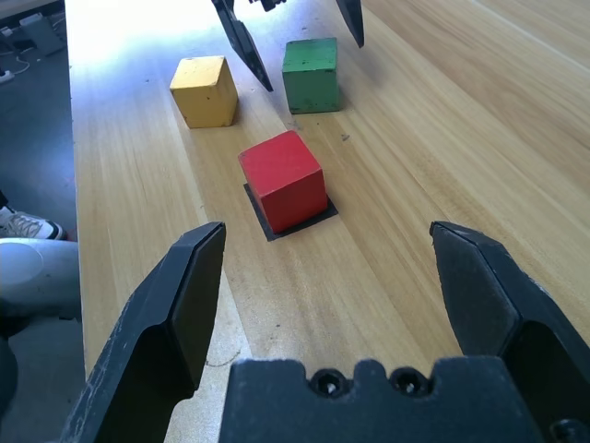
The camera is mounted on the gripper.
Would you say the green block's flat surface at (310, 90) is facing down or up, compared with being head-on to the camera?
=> Down.
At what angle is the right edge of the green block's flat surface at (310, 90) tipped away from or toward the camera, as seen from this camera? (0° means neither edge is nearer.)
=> 3° toward.
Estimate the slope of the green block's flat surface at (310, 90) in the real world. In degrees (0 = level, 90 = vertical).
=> 89°.
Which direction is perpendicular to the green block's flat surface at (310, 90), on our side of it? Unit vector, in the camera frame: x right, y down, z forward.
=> [-0.07, 0.83, -0.56]
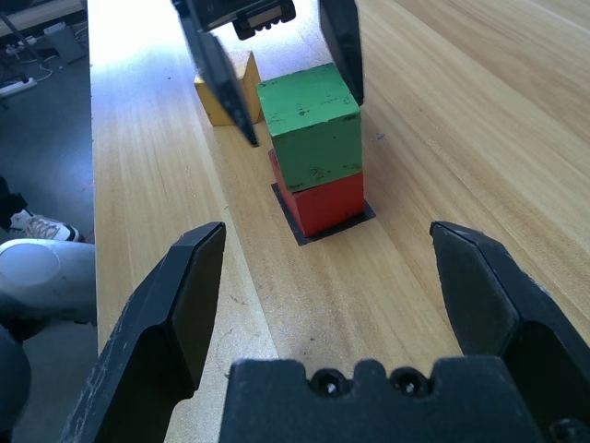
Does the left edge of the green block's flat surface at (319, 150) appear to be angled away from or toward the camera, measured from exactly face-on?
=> Toward.
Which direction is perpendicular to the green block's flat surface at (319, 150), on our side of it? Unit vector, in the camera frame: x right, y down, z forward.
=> [0.24, 0.75, -0.62]
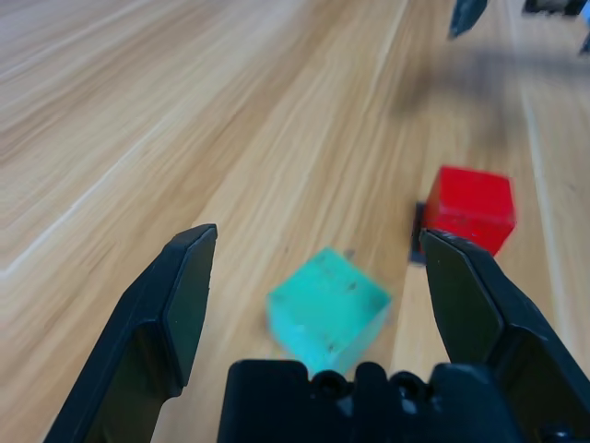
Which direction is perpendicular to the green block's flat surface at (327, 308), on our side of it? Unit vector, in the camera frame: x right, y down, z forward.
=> [-0.03, -0.68, -0.74]
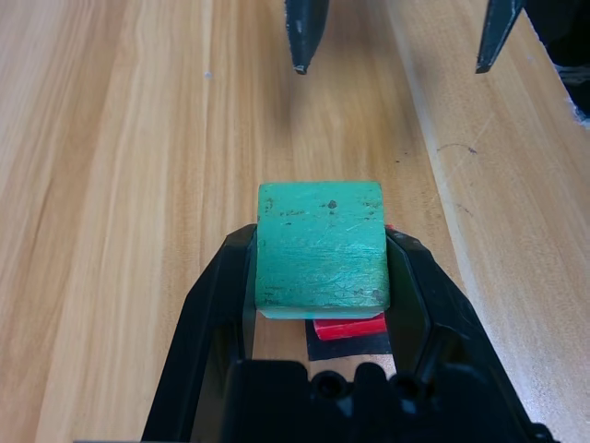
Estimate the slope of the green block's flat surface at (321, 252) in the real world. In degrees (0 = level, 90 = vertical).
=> 7°.
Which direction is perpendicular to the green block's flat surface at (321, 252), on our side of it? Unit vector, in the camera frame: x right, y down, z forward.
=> [-0.05, -0.37, -0.93]
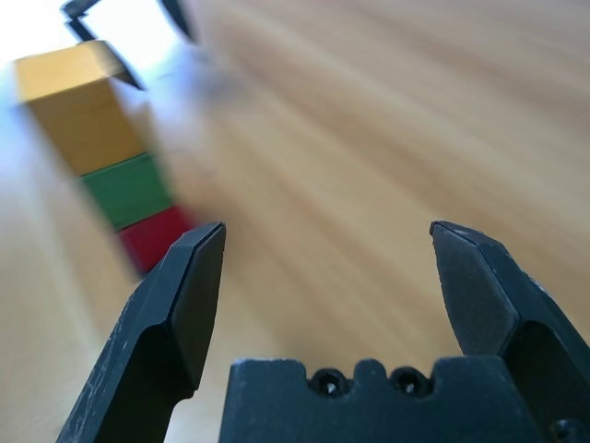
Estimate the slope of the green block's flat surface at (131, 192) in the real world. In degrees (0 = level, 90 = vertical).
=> 87°.
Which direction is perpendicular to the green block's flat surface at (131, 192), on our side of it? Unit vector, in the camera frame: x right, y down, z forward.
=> [0.49, 0.64, -0.59]
